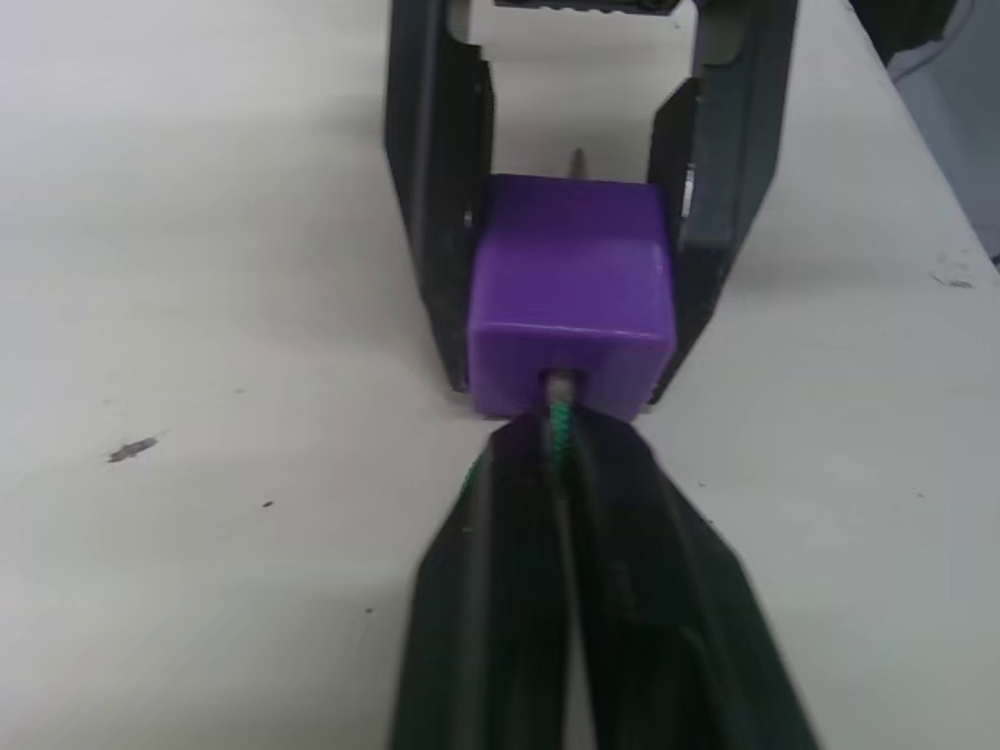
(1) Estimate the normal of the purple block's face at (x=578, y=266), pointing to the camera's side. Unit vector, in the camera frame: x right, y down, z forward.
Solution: [0.00, -0.45, -0.89]
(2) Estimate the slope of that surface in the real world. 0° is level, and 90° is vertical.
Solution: 6 degrees
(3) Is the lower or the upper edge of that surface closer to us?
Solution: Lower
